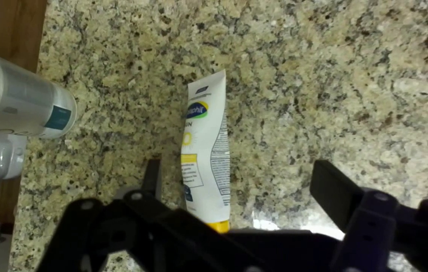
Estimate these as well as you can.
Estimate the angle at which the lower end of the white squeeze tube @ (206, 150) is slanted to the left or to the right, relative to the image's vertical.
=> 0 deg
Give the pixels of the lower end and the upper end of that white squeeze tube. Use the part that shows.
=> (206, 232) and (207, 70)
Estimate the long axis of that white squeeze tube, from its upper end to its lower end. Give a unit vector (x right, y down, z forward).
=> [0.00, 1.00, -0.03]
